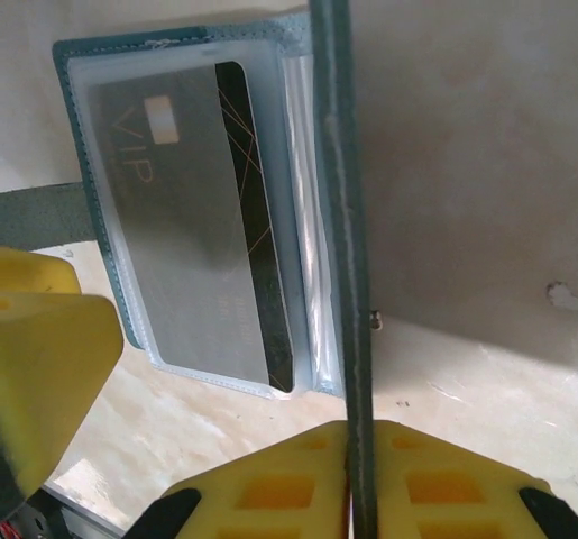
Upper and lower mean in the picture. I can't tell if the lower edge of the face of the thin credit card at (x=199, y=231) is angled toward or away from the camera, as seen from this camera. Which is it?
away
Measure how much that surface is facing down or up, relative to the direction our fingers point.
up by 3°
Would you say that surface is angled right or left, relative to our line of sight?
left
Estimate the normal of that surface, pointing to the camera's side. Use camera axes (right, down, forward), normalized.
(-0.54, 0.35, -0.76)
